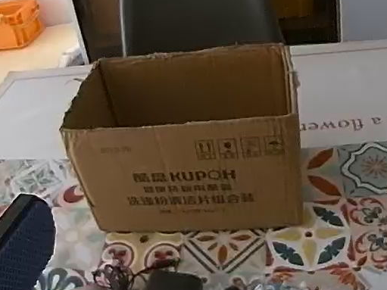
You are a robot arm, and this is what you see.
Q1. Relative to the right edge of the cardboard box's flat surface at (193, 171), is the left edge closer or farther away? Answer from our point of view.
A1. Farther away.

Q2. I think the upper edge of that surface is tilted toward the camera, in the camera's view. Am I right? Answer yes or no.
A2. Yes.

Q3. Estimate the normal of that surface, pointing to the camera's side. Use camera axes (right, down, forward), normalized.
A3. (-0.12, 0.64, -0.76)

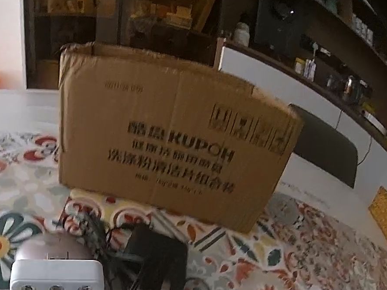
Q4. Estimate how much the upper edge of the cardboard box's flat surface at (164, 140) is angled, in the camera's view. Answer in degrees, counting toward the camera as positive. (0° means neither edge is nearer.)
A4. 24

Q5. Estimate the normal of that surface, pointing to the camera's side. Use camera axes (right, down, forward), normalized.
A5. (0.08, 0.42, -0.90)

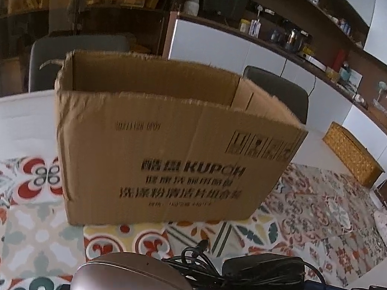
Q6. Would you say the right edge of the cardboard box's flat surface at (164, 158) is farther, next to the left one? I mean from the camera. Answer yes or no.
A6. Yes.

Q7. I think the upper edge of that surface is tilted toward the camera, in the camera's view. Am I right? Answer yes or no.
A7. Yes.

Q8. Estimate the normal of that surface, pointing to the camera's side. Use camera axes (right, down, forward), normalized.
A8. (0.30, 0.59, -0.75)

